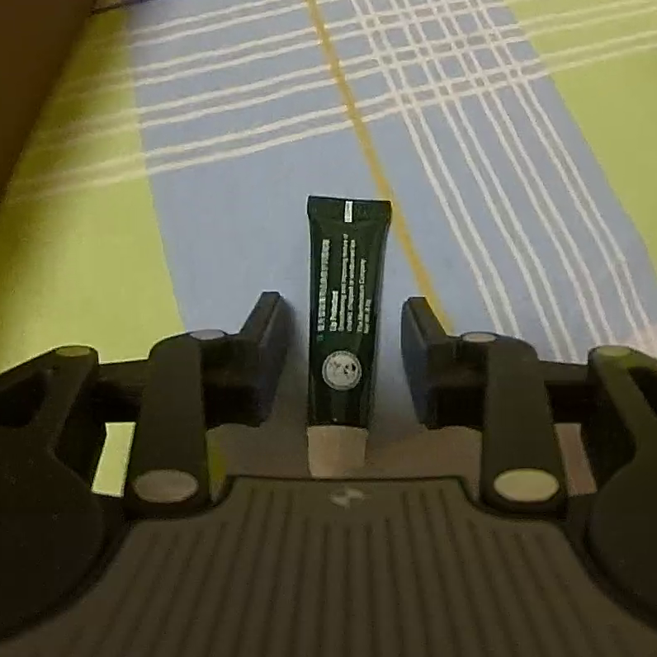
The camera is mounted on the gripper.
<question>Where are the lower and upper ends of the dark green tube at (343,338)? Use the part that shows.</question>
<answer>(338,476) and (347,198)</answer>
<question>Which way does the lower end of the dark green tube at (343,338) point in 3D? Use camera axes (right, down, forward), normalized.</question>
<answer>x=-0.04, y=0.98, z=-0.17</answer>
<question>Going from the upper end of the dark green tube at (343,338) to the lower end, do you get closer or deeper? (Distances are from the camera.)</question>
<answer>Closer.</answer>
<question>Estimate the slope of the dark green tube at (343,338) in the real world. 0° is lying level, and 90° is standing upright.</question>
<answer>1 degree.</answer>
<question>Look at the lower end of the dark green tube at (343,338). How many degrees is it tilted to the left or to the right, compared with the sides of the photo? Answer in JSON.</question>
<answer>{"direction": "left", "degrees": 2}</answer>
